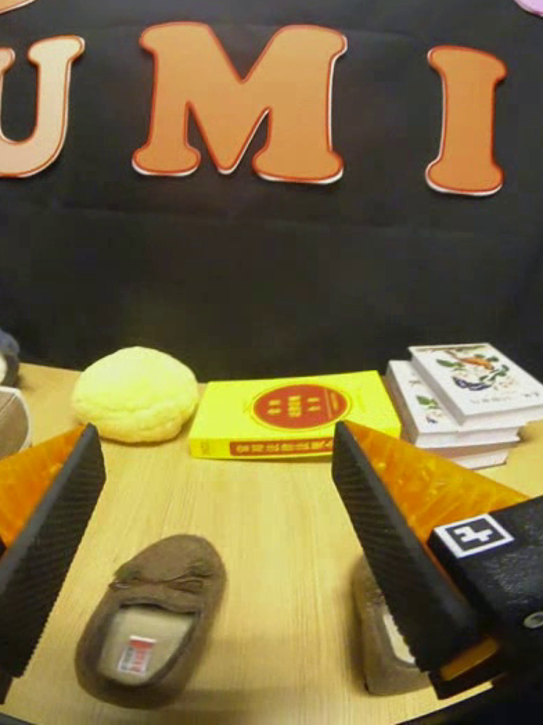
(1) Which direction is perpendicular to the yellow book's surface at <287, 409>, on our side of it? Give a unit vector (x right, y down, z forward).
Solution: [-0.08, -0.86, -0.51]
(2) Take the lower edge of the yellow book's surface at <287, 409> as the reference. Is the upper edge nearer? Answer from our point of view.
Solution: No
